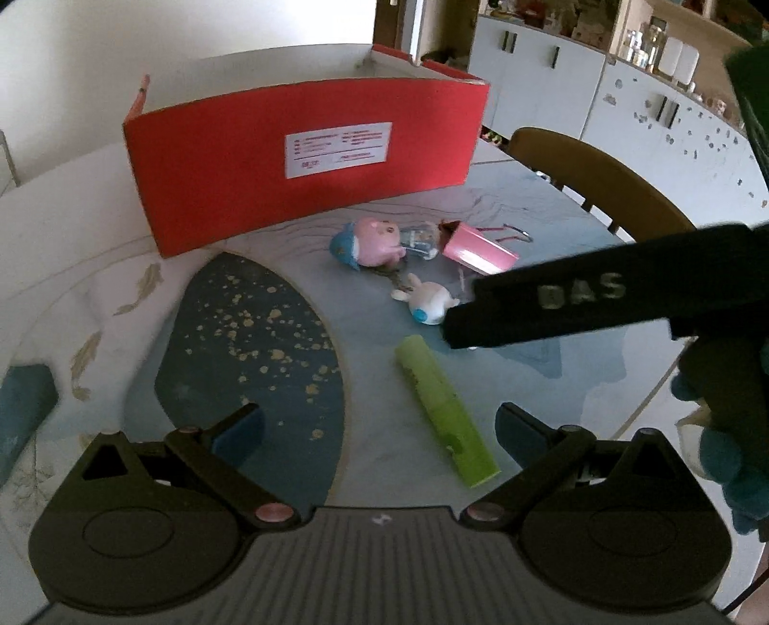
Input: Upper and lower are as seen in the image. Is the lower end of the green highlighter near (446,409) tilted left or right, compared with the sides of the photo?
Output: right
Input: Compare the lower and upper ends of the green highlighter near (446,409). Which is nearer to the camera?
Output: lower
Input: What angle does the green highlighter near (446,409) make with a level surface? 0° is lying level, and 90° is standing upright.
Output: 0°
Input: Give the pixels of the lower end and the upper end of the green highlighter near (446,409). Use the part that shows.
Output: (484,482) and (407,337)
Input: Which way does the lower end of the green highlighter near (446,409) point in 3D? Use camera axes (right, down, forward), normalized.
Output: [0.38, 0.72, -0.58]
